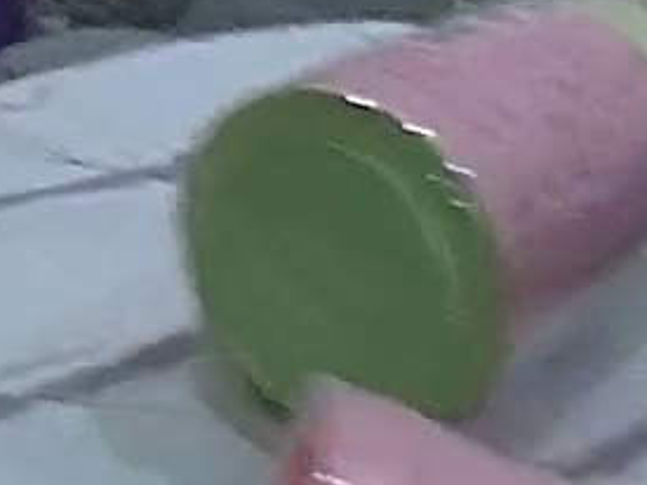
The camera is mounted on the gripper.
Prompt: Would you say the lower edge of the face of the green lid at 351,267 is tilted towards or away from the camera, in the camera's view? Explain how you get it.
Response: Normal (right, down, forward): x=-0.55, y=0.30, z=-0.78
Result: Away from the camera

